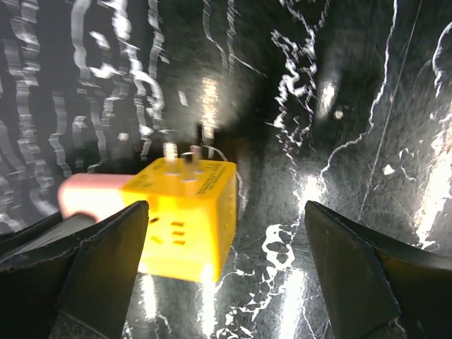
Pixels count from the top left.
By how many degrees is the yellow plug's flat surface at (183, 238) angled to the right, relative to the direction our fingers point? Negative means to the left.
-16
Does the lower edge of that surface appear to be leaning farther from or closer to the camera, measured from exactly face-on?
Farther
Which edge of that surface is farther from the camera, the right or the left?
Left
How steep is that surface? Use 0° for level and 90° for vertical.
2 degrees
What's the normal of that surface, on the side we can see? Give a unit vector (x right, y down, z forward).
(-0.27, 0.39, -0.88)
